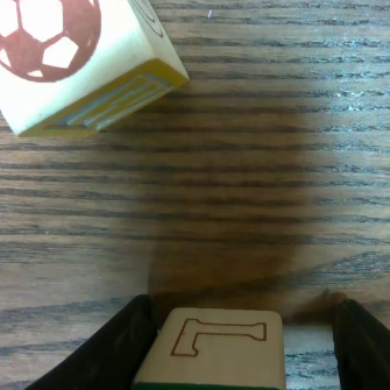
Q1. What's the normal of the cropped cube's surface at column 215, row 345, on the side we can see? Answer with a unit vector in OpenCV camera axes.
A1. x=-0.01, y=-0.99, z=-0.15

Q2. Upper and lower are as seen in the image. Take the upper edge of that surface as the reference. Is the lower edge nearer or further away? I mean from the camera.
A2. Nearer

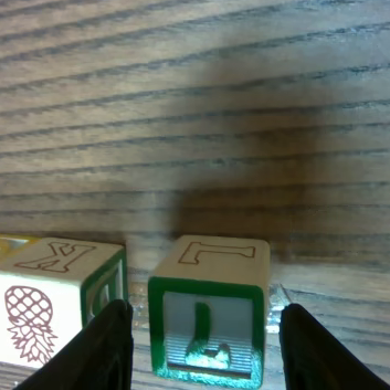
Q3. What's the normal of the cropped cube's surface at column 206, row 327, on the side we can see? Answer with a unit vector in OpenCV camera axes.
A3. x=-0.19, y=0.09, z=-0.98

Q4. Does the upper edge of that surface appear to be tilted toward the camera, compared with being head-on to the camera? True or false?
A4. True

